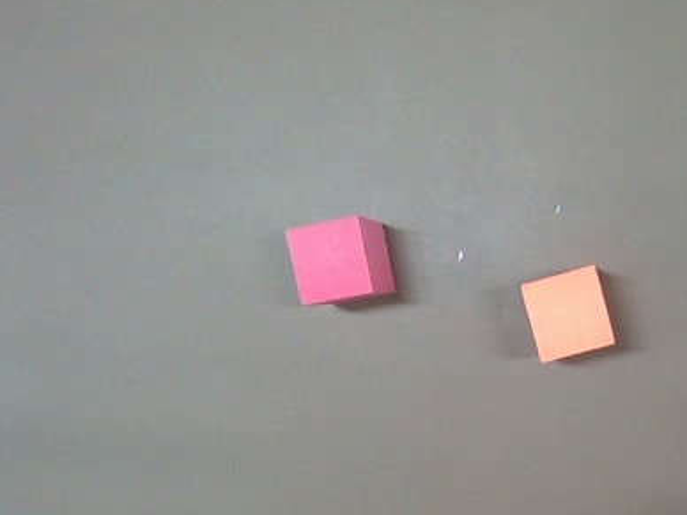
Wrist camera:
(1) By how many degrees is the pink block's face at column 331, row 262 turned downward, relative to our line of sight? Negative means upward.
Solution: -3
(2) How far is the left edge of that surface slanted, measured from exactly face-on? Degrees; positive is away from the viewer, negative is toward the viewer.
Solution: 21
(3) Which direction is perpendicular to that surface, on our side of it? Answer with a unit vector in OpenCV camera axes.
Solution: [-0.35, -0.05, -0.94]
